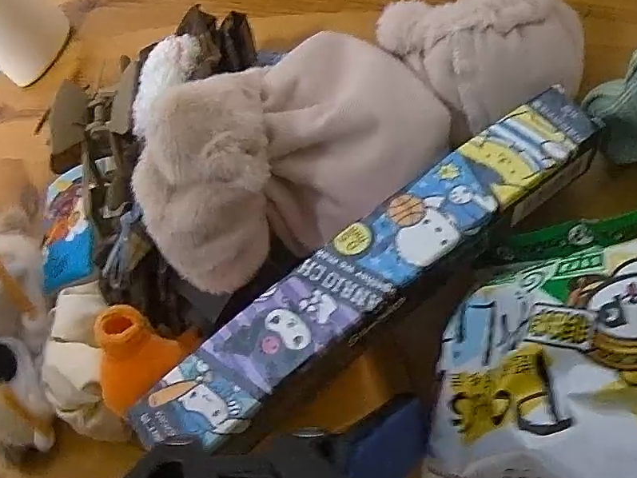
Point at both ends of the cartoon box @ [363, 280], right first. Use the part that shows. [587, 113] and [156, 461]
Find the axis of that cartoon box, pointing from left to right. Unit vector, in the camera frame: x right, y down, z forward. (0.80, -0.60, 0.06)
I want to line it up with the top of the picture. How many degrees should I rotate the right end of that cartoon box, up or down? Turn it 39 degrees down.
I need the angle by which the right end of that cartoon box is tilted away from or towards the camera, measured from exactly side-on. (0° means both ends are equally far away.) 6 degrees away.
